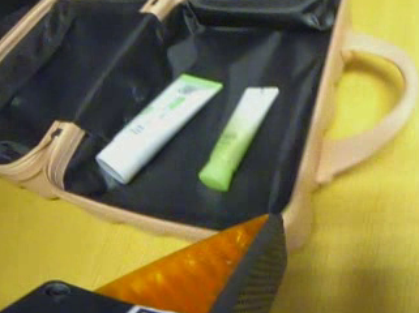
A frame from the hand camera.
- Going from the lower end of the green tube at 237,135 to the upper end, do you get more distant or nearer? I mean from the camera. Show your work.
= Ends: upper 266,83; lower 209,187
Axis, lower to upper (right, down, forward): (0.41, -0.81, 0.42)
Result: more distant
